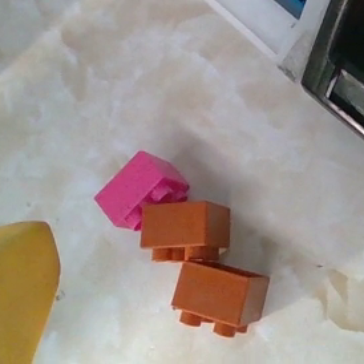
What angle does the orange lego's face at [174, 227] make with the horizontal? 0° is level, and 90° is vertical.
1 degree
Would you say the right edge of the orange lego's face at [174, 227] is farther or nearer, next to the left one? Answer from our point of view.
nearer
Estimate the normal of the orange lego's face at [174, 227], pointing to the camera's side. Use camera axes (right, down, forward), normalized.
x=-0.43, y=-0.16, z=-0.89
